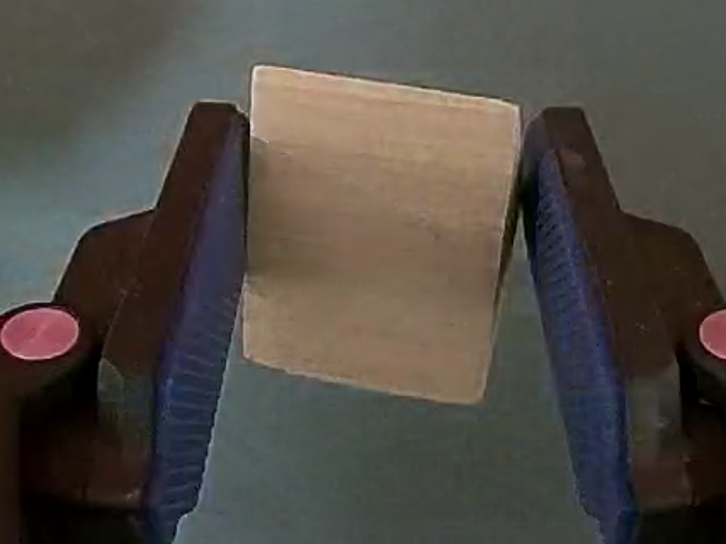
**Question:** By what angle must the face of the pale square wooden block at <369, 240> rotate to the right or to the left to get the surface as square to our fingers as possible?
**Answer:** Turn it 14 deg right.

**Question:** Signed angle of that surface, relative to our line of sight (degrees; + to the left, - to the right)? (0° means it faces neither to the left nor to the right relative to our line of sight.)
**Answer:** 16

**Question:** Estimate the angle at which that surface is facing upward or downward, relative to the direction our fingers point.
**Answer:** 10 deg up.

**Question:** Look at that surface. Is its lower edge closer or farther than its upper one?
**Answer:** Farther.

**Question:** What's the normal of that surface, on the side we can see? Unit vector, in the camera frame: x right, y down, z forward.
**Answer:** x=-0.25, y=0.45, z=-0.86

